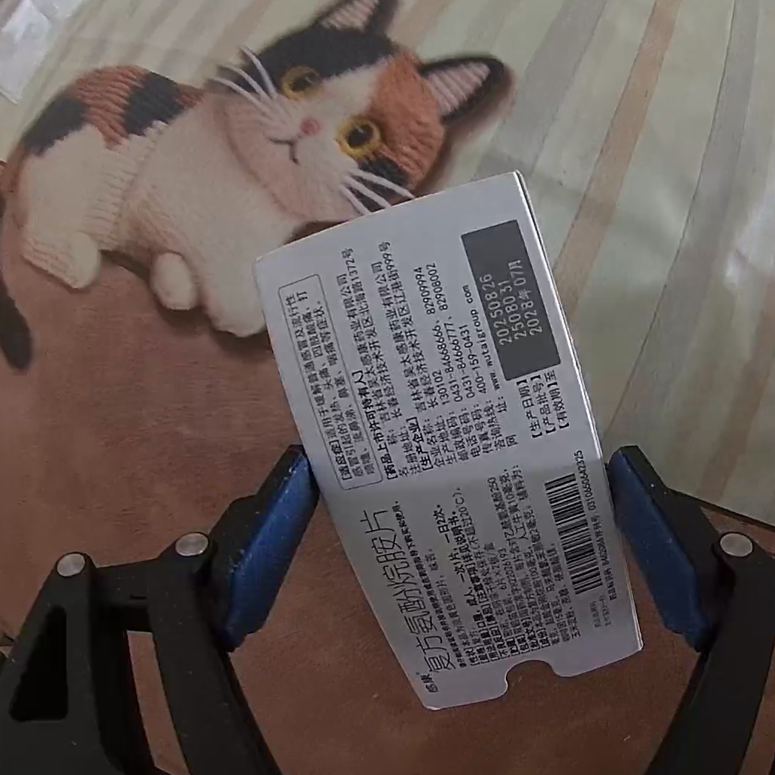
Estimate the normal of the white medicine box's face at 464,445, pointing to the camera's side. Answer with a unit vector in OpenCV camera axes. [-0.16, 0.13, -0.98]
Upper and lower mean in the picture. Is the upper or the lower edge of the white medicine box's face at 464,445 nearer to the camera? upper
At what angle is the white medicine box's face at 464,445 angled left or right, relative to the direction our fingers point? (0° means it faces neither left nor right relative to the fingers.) 1 deg left
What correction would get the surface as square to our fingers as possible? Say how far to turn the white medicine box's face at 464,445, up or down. turn it 15 deg down
